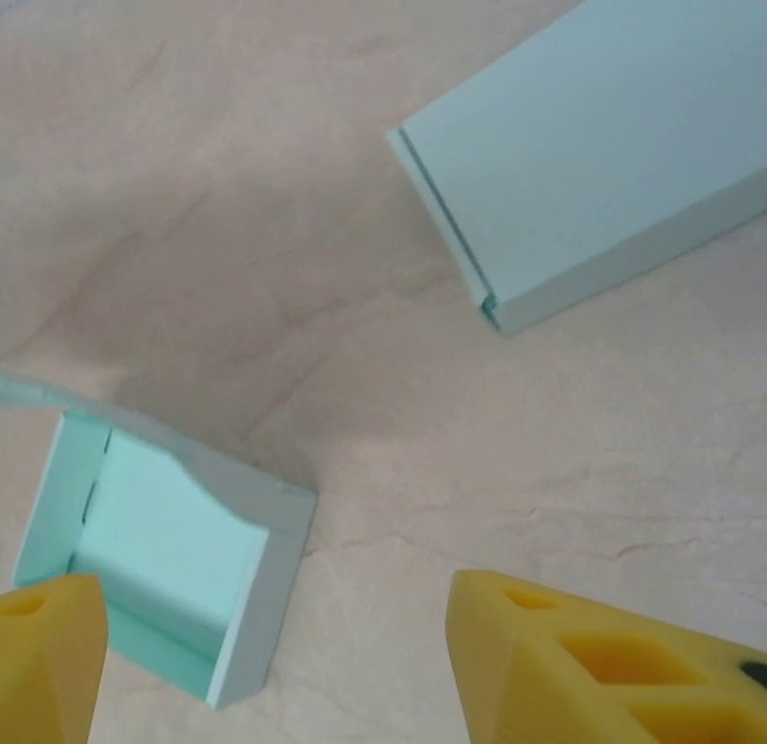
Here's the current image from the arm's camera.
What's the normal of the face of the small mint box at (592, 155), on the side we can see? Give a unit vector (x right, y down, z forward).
x=-0.33, y=-0.20, z=-0.92
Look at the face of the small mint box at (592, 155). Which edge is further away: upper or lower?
The upper edge.
